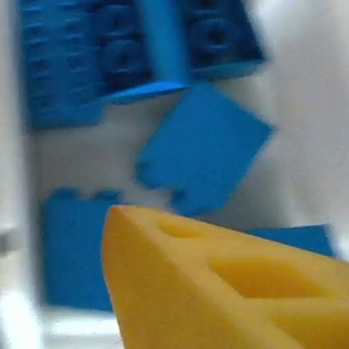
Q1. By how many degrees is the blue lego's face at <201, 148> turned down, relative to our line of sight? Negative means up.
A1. -9

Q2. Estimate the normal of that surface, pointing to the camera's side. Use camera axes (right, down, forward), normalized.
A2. [0.15, -0.11, -0.98]

